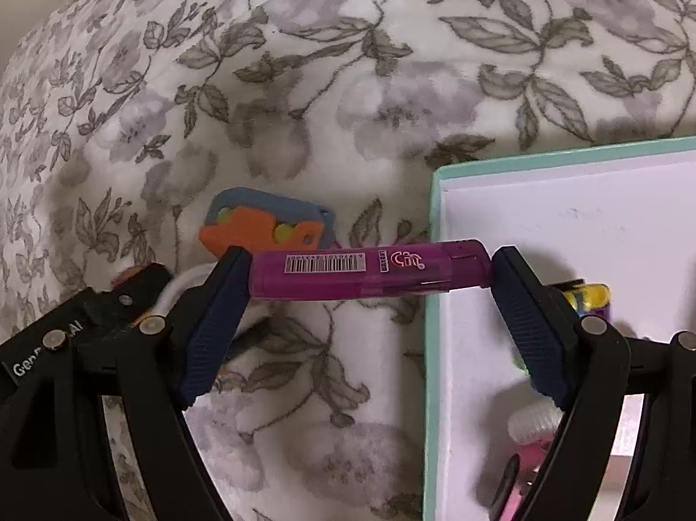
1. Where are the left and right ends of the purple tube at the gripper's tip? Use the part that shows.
(x=249, y=279) and (x=489, y=259)
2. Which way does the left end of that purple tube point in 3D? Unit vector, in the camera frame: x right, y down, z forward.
(-1.00, 0.08, 0.00)
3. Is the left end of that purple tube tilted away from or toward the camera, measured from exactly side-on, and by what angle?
3 degrees toward.
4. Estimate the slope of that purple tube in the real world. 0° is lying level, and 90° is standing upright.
17 degrees.
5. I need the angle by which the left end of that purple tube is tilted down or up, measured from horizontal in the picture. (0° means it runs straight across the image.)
5 degrees down.
